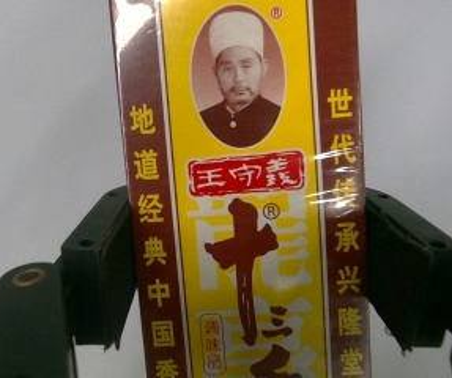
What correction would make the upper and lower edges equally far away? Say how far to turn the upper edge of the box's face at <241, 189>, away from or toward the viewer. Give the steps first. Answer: Normal (right, down, forward): [0.03, 0.10, -0.99]
Result: Turn it away from the viewer by 6 degrees.
